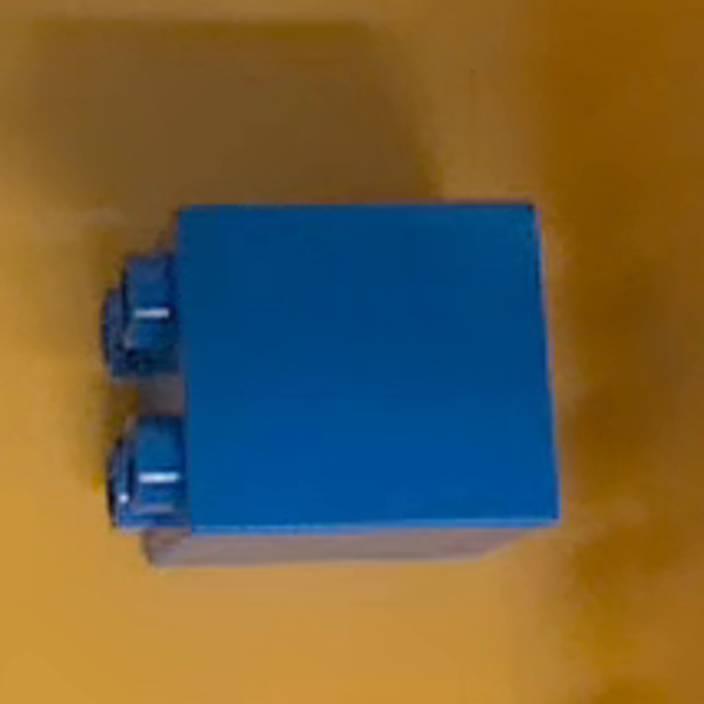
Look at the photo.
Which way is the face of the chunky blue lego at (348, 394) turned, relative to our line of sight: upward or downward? Up.
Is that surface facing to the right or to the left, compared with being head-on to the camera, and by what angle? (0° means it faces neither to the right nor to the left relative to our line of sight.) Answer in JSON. {"direction": "right", "degrees": 11}
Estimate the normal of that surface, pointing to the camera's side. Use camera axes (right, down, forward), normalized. [0.19, -0.16, -0.97]
